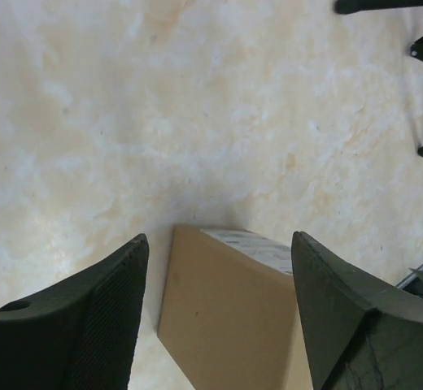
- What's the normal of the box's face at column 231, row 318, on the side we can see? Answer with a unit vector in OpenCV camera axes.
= [-0.83, -0.12, -0.54]
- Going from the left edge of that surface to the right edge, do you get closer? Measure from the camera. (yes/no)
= Yes
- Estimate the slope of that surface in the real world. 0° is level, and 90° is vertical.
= 88 degrees
